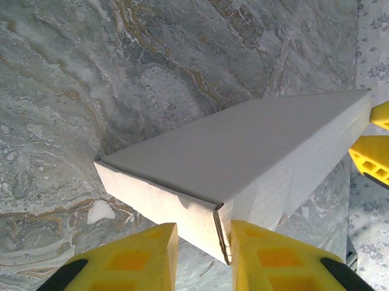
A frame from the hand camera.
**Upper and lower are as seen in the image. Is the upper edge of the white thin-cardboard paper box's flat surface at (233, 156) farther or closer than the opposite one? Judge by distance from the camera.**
farther

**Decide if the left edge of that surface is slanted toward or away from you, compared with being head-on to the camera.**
away

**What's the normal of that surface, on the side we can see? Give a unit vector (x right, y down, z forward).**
(-0.23, -0.92, -0.30)

